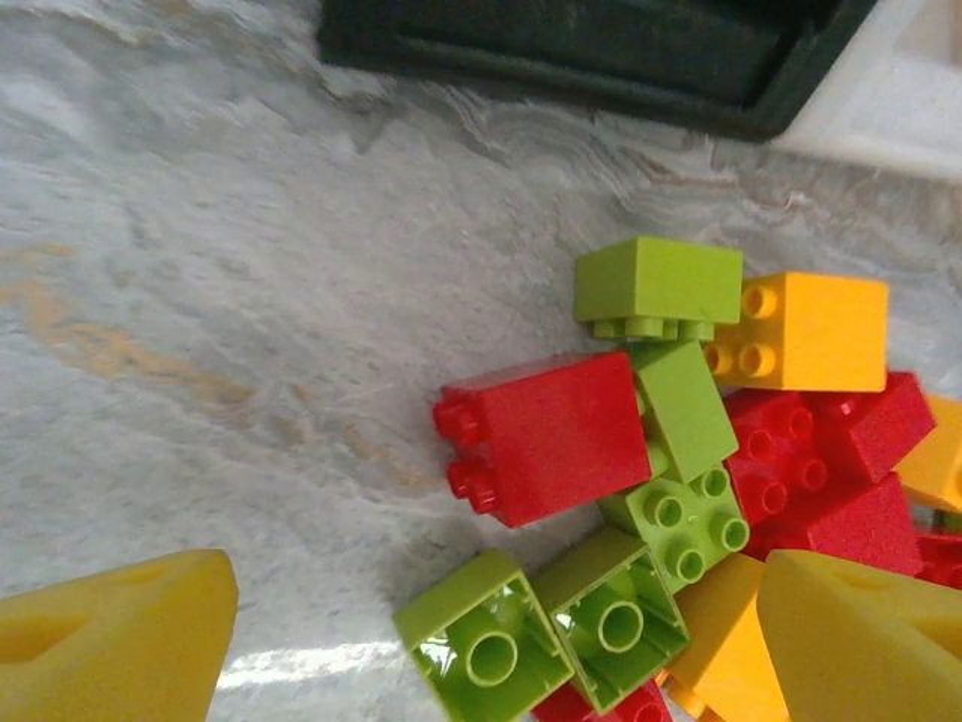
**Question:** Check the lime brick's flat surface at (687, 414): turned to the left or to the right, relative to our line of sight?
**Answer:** right

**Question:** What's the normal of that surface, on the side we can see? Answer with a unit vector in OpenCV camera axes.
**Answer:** x=0.29, y=0.01, z=-0.96

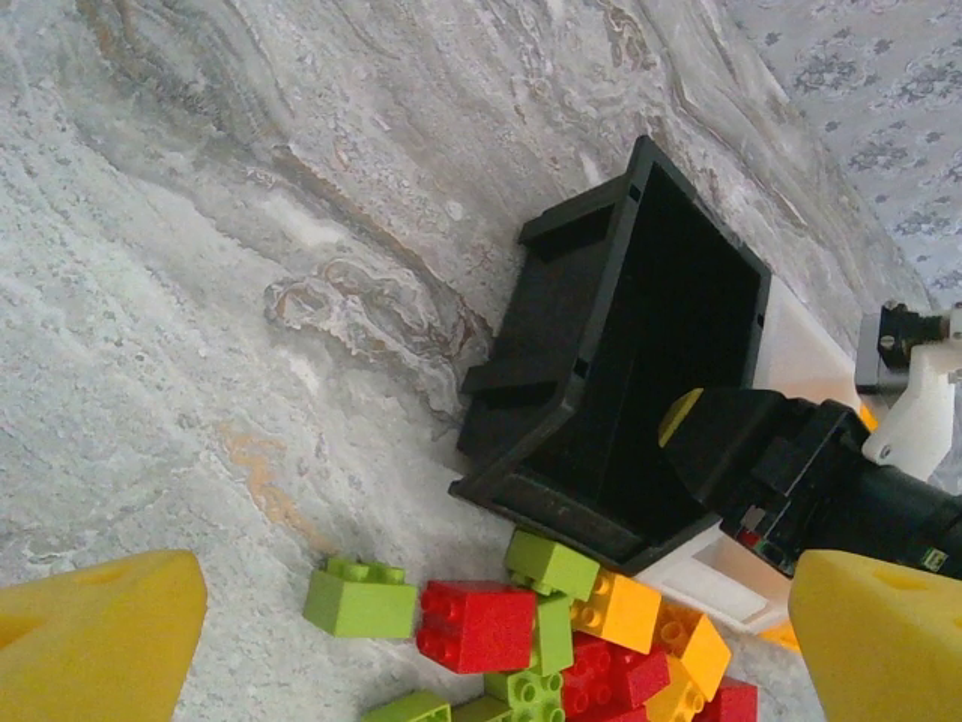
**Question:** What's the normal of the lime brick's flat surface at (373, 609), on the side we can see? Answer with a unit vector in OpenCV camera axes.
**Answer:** x=0.54, y=-0.11, z=-0.83

